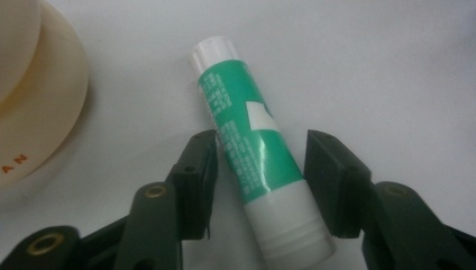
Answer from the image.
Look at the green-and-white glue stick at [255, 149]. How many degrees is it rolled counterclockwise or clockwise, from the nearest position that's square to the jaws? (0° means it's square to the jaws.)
Counterclockwise by 26°
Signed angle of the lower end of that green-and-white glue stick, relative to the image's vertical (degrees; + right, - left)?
23
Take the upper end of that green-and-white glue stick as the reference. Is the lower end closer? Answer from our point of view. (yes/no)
Yes
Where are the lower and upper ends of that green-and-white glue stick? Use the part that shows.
[307, 268] and [208, 38]
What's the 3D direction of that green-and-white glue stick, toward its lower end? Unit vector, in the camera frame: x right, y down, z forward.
(0.36, 0.88, -0.31)
